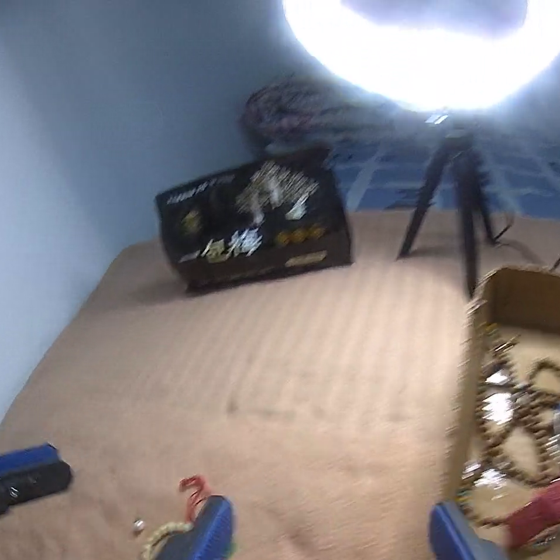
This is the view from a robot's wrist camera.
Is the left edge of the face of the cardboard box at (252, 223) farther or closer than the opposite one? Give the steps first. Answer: Normal (right, down, forward): (-0.22, 0.18, -0.96)
Result: Farther
